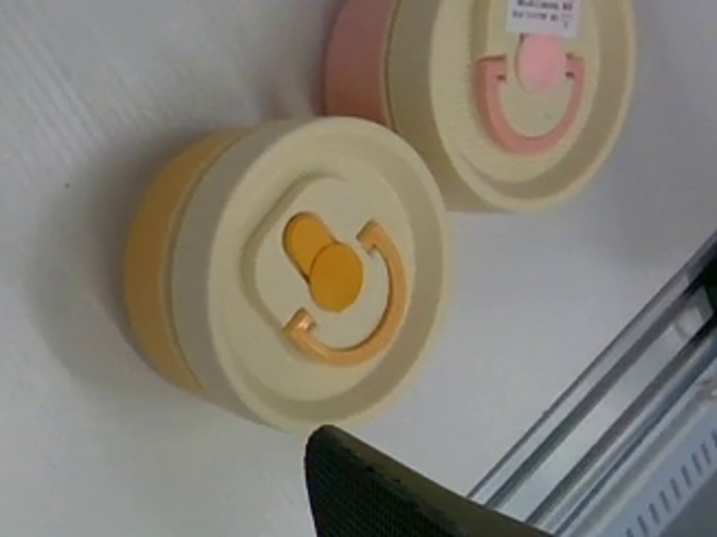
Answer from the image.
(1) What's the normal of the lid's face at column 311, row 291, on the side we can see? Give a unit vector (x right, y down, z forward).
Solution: [0.66, 0.11, -0.75]
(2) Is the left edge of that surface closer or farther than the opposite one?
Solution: Closer
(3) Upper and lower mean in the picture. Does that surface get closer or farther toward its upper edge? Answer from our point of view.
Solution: Closer
